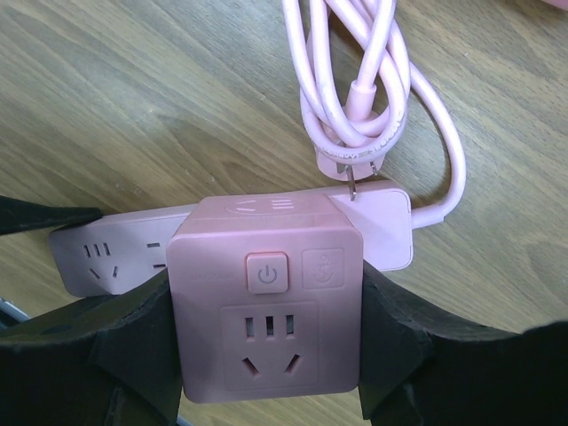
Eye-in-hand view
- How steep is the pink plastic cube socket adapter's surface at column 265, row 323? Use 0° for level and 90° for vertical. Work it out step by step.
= Normal (right, down, forward): x=0.05, y=0.18, z=-0.98
Up: x=-0.10, y=0.30, z=-0.95
Result: 12°
